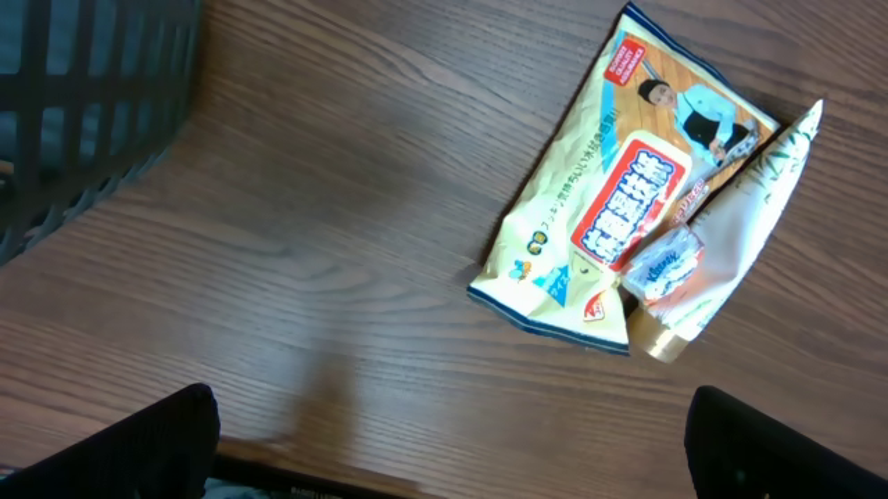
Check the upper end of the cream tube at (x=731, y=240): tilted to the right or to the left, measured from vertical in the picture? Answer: right
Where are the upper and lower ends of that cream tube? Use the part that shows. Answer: (x=817, y=100) and (x=659, y=359)
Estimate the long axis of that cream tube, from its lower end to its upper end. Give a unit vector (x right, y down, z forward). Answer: x=0.46, y=-0.88, z=-0.14
